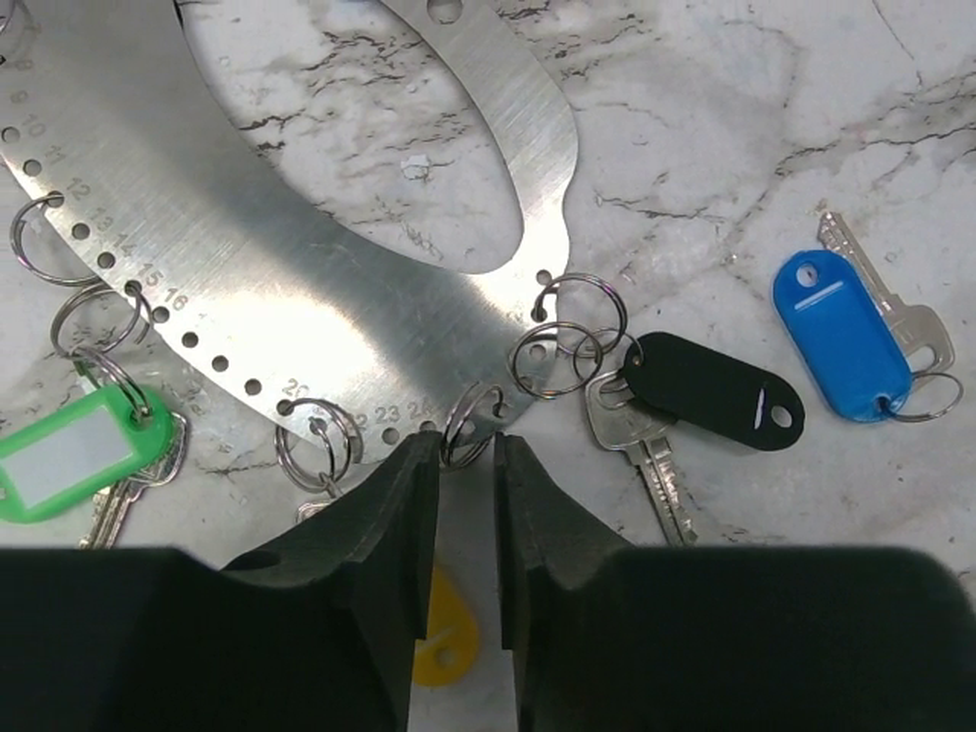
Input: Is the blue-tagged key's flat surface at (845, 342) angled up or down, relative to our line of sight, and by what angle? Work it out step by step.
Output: Normal (right, down, forward): (-0.11, -0.04, -0.99)
Result: up by 4°
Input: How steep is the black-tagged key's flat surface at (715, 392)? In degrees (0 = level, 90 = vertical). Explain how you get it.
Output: Normal (right, down, forward): (0.04, -0.15, -0.99)
Up: (0.03, -0.04, -1.00)
Result: 7°
